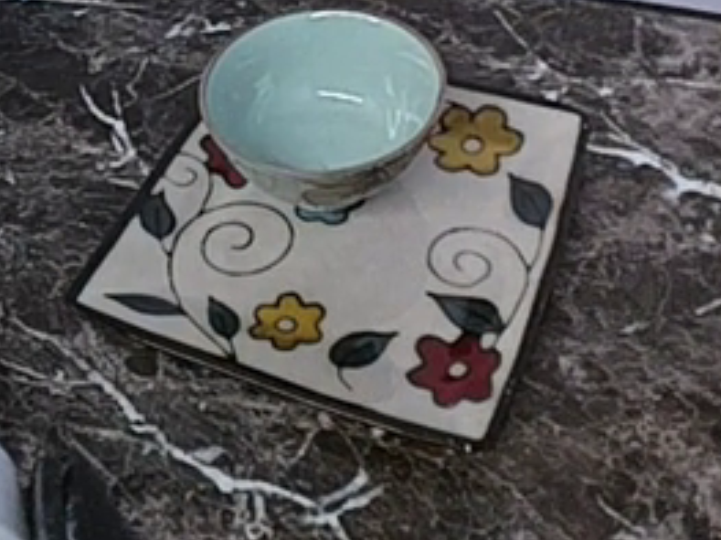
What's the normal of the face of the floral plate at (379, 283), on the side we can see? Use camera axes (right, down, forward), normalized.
x=-0.01, y=-0.65, z=-0.76
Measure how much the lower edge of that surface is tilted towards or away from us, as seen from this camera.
40° towards
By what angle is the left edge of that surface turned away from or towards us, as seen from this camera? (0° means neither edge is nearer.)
1° towards
